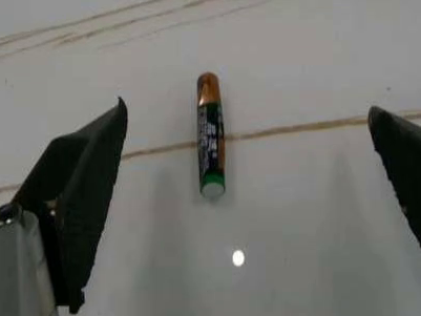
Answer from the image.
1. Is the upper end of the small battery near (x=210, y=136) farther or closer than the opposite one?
farther
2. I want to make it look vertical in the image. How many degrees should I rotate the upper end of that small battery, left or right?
turn it right by 2°
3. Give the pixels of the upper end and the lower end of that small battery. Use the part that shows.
(x=208, y=72) and (x=212, y=199)
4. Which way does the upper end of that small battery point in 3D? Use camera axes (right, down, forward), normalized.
(-0.04, -0.86, 0.50)
